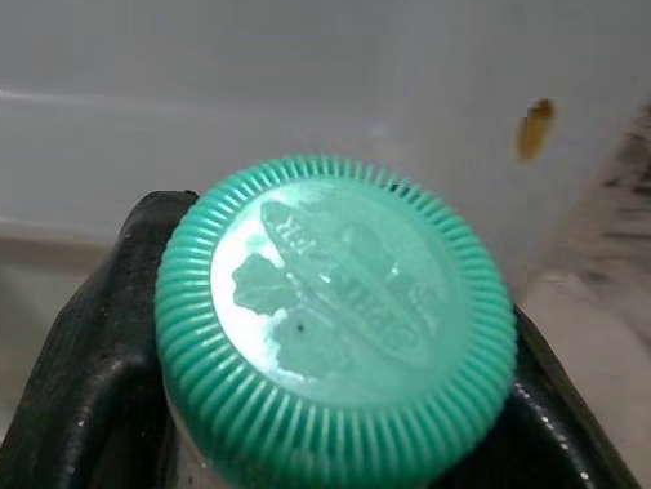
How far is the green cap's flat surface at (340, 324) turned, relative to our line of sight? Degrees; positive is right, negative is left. 16
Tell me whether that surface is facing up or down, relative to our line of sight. up
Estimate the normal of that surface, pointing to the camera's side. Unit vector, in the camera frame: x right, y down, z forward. [0.24, -0.30, -0.92]
